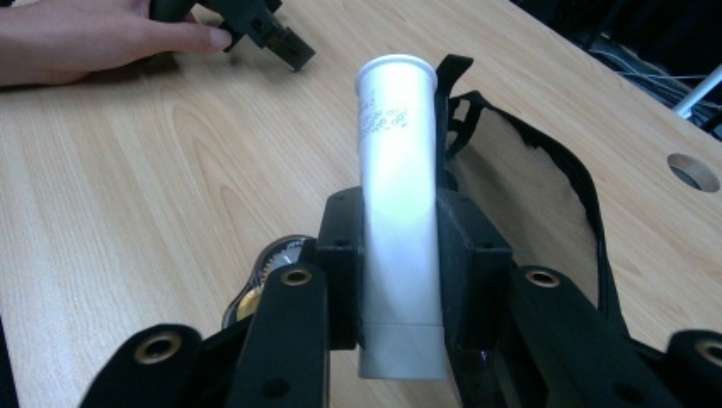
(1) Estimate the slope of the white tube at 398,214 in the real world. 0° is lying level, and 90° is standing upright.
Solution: 18 degrees.
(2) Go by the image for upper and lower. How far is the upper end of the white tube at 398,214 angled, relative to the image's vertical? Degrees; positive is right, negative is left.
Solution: -3
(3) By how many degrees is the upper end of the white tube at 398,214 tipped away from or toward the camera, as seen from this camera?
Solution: Away from the camera by 19 degrees.
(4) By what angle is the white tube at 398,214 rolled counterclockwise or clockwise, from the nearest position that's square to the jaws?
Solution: Counterclockwise by 1 degree.
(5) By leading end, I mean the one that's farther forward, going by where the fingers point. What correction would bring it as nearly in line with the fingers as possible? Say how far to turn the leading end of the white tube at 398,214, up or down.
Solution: Turn it down by 54 degrees.
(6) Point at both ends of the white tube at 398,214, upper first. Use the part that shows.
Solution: 390,55 and 406,379
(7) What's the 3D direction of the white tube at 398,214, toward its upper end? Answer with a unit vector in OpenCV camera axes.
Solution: [-0.01, -0.95, 0.31]
